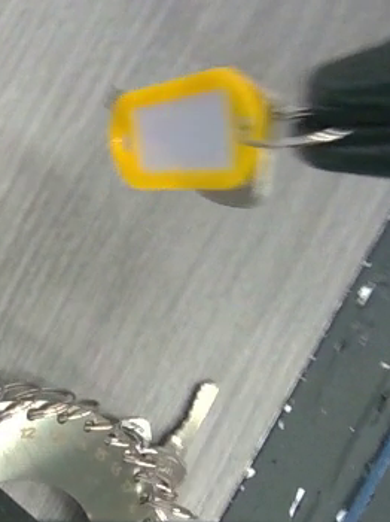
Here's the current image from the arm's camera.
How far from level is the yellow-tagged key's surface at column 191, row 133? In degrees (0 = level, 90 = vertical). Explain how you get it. Normal (right, down, forward): (-0.75, 0.23, -0.62)
Up: (0.62, -0.01, -0.79)
Result: 89 deg
